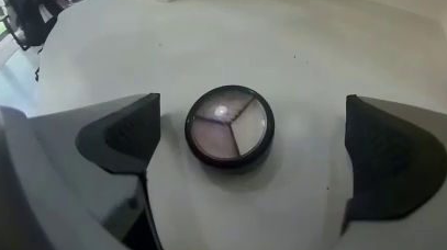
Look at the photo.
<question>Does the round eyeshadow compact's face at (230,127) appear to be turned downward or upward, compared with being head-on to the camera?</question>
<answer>up</answer>
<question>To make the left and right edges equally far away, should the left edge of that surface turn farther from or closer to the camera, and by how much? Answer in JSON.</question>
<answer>{"turn": "closer", "degrees": 8}</answer>
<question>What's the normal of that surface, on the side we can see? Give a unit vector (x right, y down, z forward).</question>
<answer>x=-0.16, y=-0.22, z=-0.96</answer>
